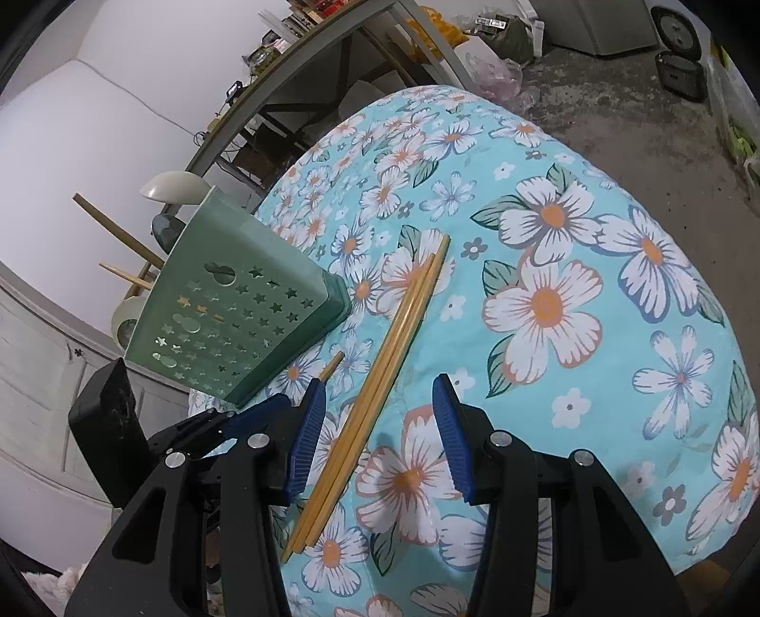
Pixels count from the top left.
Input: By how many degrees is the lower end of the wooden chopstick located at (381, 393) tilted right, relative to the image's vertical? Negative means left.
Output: -24
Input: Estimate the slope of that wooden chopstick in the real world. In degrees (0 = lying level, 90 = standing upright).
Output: 0 deg
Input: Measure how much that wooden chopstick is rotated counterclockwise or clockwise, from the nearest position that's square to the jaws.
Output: clockwise by 26 deg
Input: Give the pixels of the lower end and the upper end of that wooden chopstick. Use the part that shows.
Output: (307, 545) and (448, 235)
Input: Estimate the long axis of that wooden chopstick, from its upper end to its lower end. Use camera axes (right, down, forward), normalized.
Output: x=-0.40, y=0.89, z=-0.21
